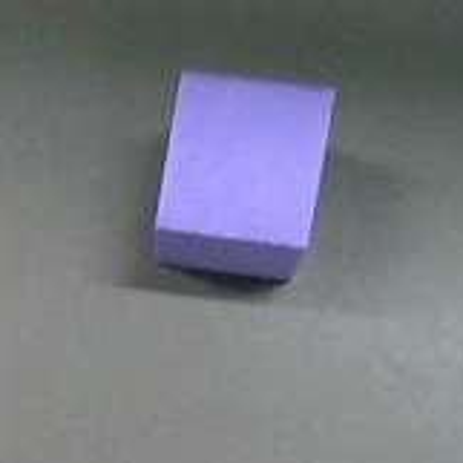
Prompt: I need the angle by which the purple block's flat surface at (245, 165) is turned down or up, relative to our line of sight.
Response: up by 17 degrees

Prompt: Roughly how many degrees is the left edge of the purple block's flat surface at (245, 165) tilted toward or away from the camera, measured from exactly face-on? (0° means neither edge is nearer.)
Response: toward by 5 degrees

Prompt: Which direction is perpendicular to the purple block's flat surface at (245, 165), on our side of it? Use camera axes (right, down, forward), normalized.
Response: [0.07, -0.25, -0.97]

